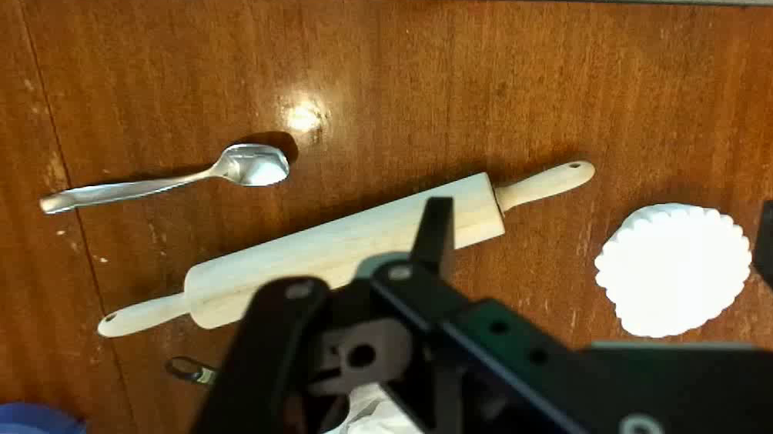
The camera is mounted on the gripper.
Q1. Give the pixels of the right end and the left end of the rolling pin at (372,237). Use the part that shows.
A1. (594,168) and (96,323)

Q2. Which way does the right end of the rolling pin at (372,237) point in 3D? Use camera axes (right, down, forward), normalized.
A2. x=0.91, y=-0.28, z=-0.31

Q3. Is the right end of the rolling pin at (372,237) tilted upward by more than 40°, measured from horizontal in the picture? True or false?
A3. false

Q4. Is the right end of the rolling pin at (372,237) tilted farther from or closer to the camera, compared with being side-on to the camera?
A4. closer

